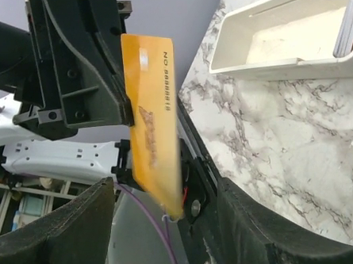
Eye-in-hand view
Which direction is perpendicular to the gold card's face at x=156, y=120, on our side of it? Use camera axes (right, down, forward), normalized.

[-0.86, 0.18, -0.48]

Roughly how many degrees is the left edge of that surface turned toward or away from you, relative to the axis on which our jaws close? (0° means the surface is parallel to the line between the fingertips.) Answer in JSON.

{"direction": "away", "degrees": 59}

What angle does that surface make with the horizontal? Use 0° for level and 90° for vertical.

25 degrees

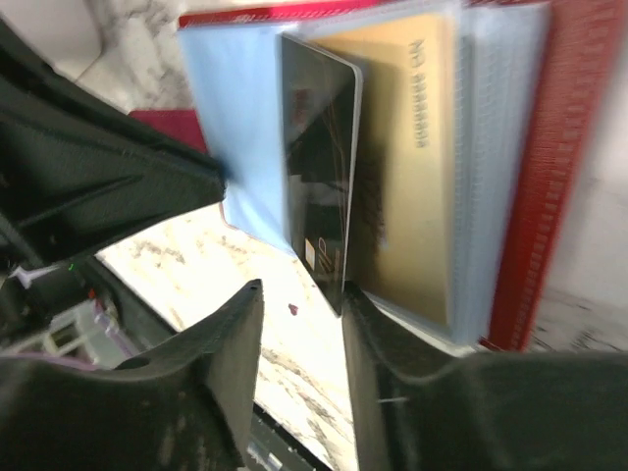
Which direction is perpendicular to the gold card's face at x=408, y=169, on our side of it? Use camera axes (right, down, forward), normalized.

[-0.73, 0.38, -0.57]

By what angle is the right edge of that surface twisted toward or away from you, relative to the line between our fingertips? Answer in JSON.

{"direction": "toward", "degrees": 46}

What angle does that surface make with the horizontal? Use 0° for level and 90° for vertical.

5 degrees

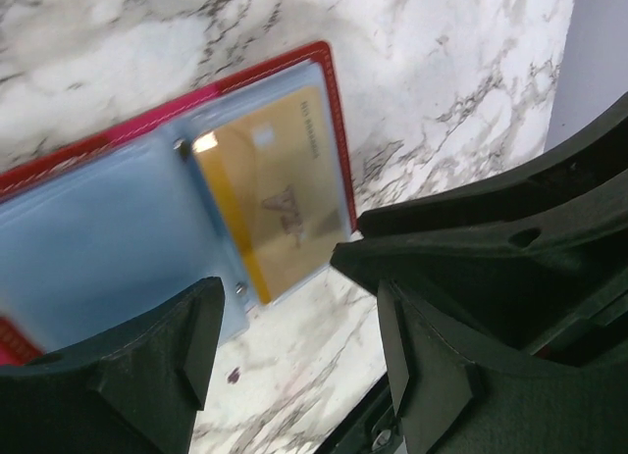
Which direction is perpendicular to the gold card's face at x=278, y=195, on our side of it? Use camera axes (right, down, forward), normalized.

[0.61, 0.36, -0.70]

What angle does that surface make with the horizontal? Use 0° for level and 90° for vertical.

7 degrees

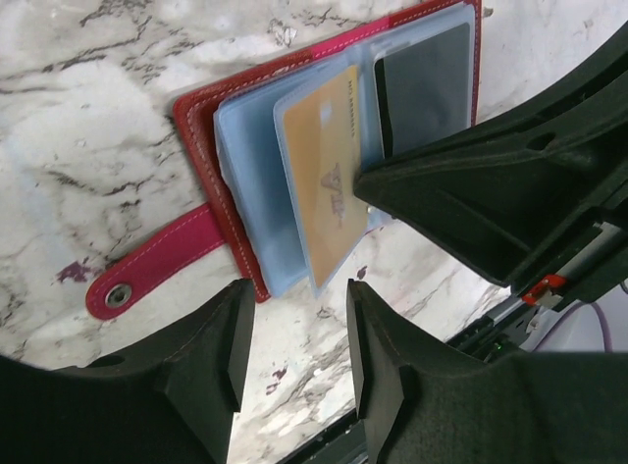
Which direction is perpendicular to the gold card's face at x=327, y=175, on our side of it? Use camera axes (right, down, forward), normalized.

[0.81, 0.26, -0.52]

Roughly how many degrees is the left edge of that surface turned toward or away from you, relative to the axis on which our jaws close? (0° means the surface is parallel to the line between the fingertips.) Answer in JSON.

{"direction": "toward", "degrees": 55}

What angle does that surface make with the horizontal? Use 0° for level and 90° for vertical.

20 degrees

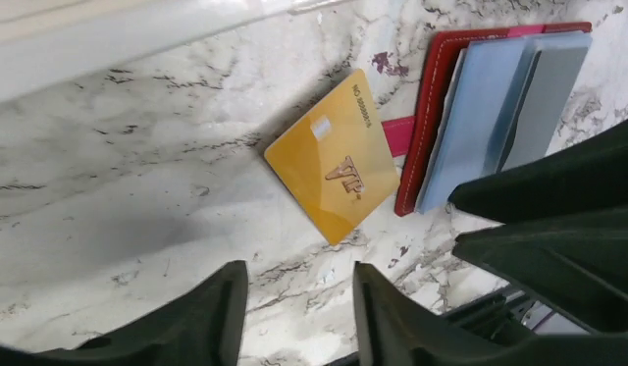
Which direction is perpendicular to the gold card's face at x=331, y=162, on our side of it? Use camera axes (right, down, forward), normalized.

[0.58, 0.49, -0.65]

